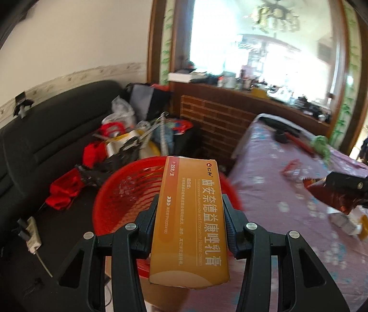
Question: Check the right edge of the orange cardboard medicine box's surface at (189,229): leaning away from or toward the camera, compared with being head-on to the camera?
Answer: Away from the camera.

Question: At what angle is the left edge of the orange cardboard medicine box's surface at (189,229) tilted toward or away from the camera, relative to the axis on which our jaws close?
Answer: Toward the camera by 8°.

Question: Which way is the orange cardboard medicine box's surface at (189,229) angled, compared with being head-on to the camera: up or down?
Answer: Up.

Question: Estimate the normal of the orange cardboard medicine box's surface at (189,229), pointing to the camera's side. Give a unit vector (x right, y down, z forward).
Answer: [0.13, -0.78, -0.61]

